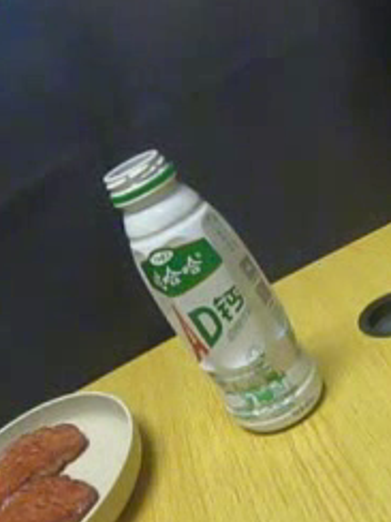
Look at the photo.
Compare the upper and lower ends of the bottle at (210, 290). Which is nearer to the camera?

upper

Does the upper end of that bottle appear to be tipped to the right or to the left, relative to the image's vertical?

left

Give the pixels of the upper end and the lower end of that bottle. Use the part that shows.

(125, 158) and (293, 424)

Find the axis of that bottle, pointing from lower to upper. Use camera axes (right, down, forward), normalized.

x=-0.47, y=-0.87, z=-0.17

